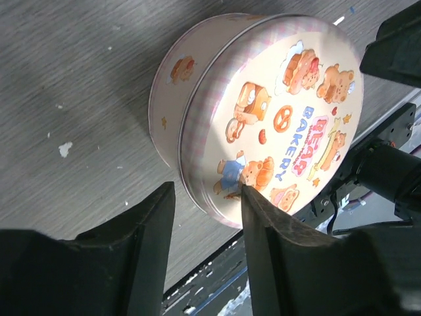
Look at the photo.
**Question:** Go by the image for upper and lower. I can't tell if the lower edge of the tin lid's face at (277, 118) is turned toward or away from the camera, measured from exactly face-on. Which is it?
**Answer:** away from the camera

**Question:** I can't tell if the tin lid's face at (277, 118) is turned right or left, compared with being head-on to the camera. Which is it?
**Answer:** right

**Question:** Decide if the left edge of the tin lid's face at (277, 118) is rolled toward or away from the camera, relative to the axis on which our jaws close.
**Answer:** toward the camera

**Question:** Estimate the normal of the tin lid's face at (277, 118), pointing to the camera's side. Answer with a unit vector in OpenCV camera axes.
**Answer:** (0.48, 0.43, -0.76)

